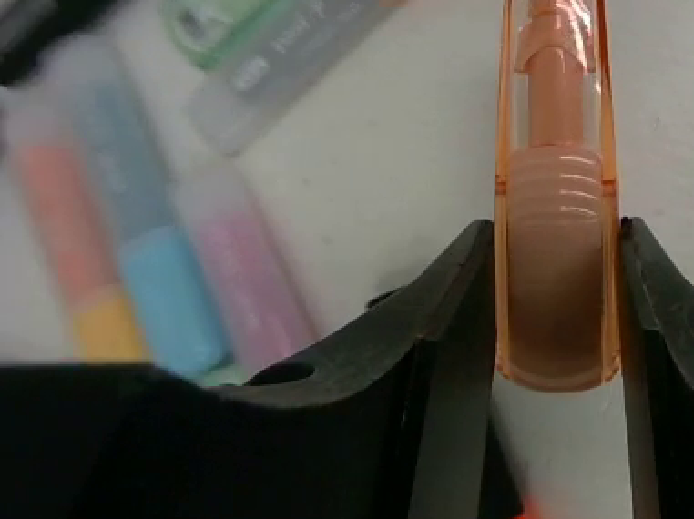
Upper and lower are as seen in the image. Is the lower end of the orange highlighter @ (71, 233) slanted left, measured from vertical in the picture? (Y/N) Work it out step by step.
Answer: Ends: lower (122, 372); upper (19, 90)
Result: N
